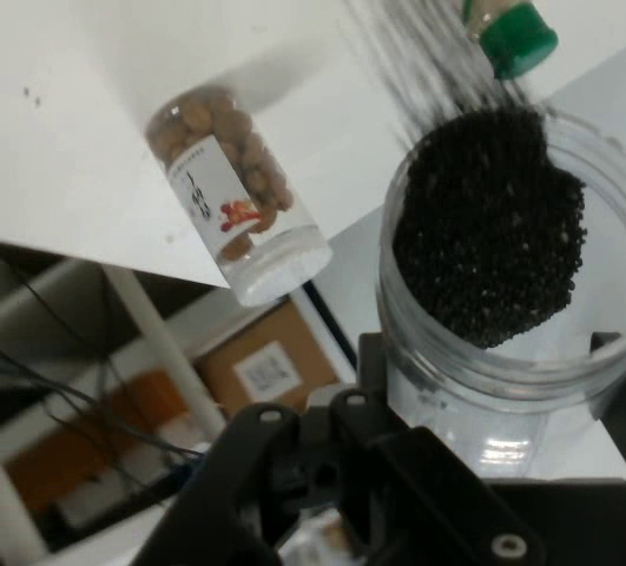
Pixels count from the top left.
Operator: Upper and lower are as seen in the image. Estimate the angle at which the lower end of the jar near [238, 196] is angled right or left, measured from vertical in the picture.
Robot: 28° right.
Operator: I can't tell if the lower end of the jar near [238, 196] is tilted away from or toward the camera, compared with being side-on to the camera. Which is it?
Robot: Toward the camera.
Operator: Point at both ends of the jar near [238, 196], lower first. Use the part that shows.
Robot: [288, 292] and [183, 94]
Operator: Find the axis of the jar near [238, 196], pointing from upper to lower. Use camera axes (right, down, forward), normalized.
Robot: [0.46, 0.87, -0.20]
